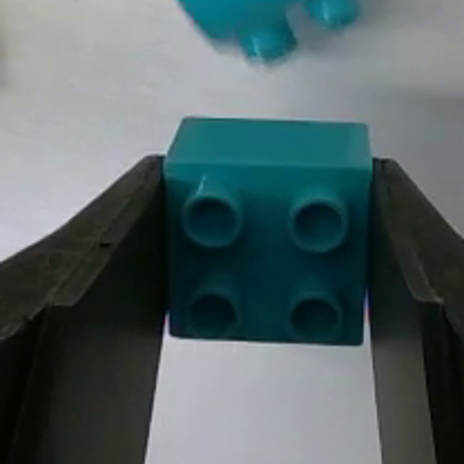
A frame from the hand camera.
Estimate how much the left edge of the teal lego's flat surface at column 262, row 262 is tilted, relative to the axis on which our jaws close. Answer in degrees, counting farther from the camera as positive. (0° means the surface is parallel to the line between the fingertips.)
-1
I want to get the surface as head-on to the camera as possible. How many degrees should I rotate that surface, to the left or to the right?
Turn it right by 2°.
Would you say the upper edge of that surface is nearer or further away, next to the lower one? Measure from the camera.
Nearer.
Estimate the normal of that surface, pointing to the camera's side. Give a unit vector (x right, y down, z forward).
(-0.06, 0.44, -0.89)
